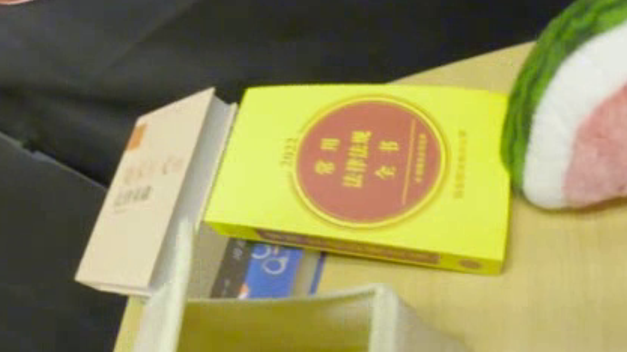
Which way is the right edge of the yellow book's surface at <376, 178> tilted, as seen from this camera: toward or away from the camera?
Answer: Toward
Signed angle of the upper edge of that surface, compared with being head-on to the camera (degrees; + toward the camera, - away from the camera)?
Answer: -27
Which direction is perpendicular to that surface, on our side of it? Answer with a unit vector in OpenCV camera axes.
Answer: [-0.27, -0.45, -0.85]
